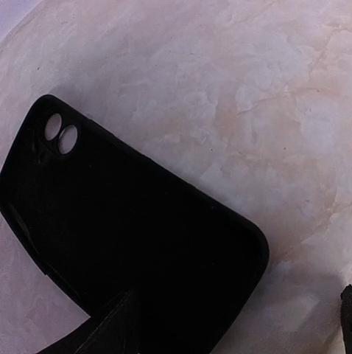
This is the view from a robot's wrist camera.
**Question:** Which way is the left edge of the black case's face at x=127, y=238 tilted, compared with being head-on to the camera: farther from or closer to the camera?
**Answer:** farther

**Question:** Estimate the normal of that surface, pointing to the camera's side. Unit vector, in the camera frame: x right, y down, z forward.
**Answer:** x=-0.31, y=-0.14, z=-0.94

